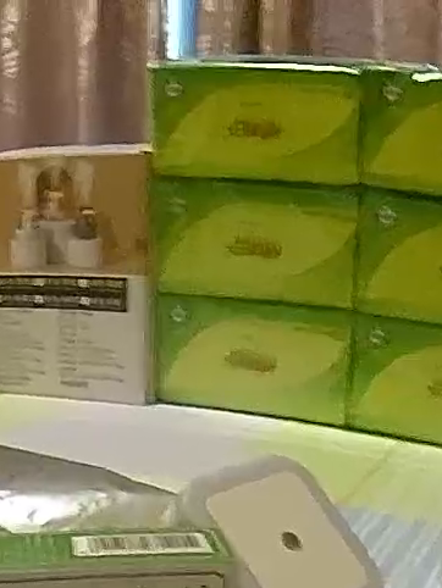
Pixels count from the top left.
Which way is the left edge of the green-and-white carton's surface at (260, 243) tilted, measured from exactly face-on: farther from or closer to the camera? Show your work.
Normal (right, down, forward): [-0.34, 0.14, -0.93]
Result: Farther.
